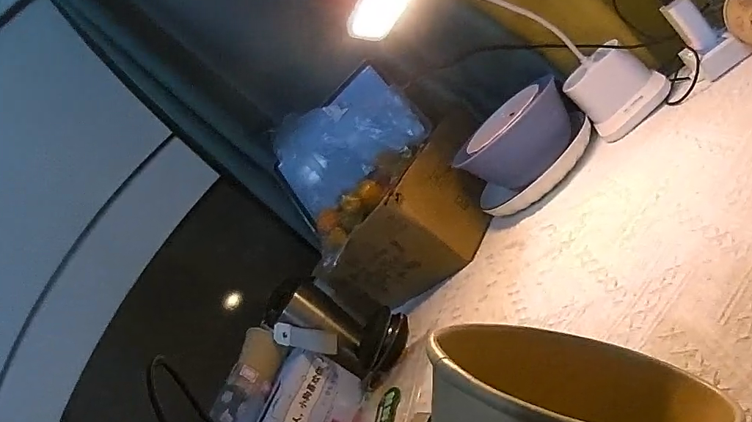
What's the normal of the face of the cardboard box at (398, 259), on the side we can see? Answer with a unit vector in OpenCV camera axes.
(-0.35, 0.65, -0.67)
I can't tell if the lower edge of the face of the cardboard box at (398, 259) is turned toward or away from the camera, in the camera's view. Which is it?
Away from the camera.
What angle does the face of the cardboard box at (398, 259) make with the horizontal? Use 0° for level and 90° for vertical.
85 deg.
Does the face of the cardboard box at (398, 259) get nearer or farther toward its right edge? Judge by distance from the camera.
Nearer.
